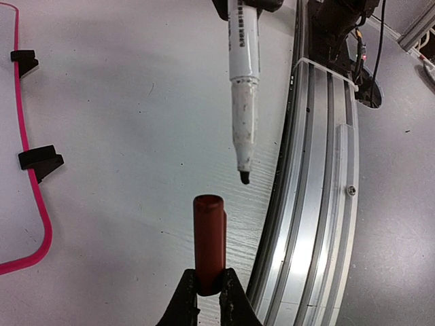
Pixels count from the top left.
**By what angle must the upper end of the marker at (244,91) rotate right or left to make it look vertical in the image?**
0°.

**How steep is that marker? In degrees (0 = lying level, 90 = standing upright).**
28°.

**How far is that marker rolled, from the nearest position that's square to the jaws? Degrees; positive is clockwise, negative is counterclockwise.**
0

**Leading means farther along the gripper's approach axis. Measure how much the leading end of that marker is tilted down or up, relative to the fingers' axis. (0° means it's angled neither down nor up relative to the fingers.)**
72° up.

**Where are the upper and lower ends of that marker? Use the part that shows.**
(242,0) and (243,183)

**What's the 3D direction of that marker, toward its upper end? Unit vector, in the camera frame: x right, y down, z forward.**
[0.00, -0.99, -0.15]

